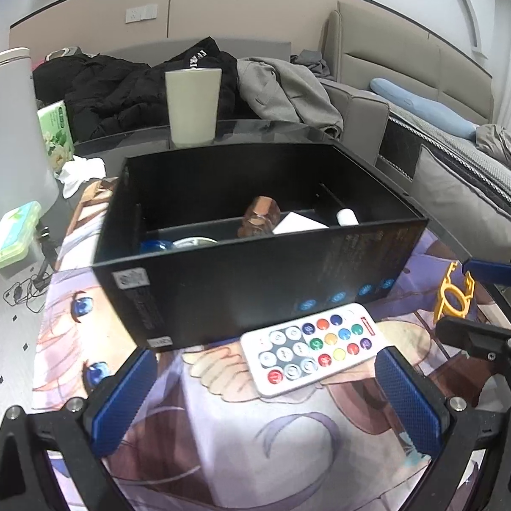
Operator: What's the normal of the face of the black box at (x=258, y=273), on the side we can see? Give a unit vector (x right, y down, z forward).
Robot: (0.29, 0.65, -0.70)
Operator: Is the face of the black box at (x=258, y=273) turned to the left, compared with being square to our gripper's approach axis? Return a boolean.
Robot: False
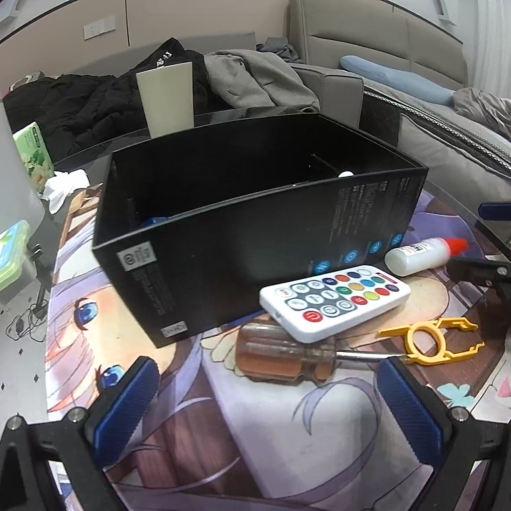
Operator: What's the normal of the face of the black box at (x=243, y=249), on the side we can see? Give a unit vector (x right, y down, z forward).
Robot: (0.40, 0.62, -0.67)
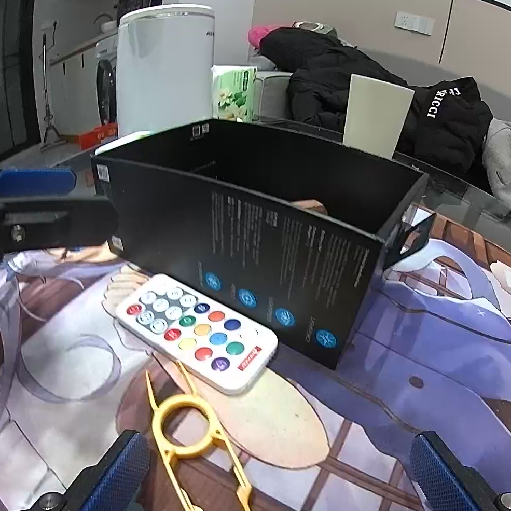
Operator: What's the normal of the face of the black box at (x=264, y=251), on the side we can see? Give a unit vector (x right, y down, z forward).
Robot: (-0.56, 0.44, -0.70)
